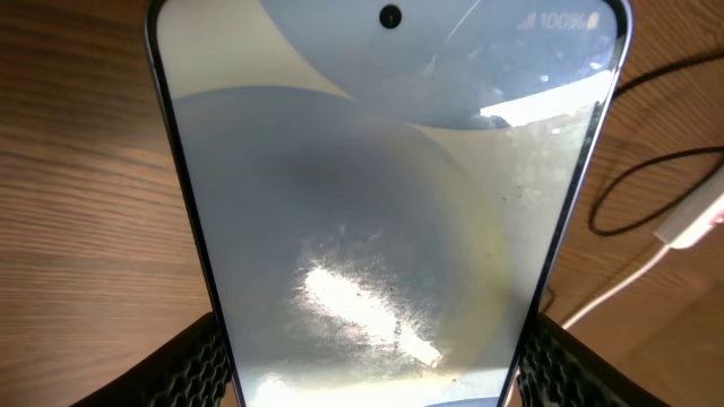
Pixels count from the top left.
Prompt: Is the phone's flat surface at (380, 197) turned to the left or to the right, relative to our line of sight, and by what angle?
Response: to the right by 3°

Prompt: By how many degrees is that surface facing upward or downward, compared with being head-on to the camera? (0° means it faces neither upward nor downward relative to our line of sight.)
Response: downward by 28°

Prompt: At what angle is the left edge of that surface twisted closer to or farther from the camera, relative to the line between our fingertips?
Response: closer to the camera by 1°

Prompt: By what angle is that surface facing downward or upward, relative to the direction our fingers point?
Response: downward by 3°

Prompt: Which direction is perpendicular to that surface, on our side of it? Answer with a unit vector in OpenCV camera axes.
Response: (0.00, 0.48, -0.88)

